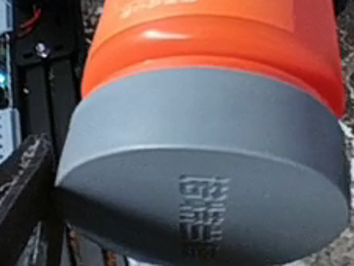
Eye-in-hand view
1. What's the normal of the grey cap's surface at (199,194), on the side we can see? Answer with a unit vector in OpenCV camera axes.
x=-0.11, y=0.79, z=-0.60
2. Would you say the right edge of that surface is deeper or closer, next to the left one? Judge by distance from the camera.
closer
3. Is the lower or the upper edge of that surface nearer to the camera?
upper
